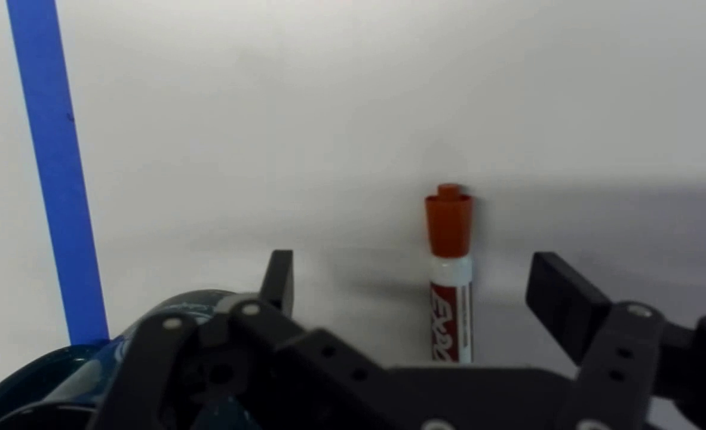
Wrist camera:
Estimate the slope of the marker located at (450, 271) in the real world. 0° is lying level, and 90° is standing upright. 2°.
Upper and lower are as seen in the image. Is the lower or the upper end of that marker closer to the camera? The upper end.
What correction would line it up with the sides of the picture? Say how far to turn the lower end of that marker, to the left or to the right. Turn it to the left by 1°.
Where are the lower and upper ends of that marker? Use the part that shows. (452, 363) and (449, 184)
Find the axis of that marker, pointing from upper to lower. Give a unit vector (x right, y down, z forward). [0.08, 0.95, 0.29]
